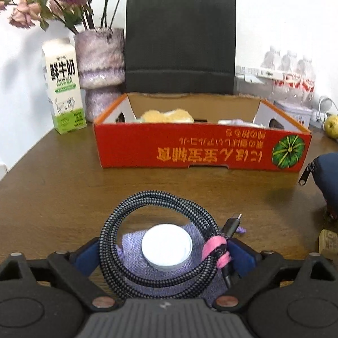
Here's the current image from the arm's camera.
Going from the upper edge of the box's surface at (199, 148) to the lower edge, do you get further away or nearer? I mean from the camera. further away
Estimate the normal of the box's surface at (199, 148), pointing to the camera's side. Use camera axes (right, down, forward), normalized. (-0.02, 0.55, -0.83)
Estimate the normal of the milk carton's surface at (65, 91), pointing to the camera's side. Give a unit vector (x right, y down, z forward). (0.64, 0.37, -0.67)
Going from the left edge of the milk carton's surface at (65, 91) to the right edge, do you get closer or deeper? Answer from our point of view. deeper
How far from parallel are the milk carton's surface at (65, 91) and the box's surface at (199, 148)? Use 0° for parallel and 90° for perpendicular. 41°
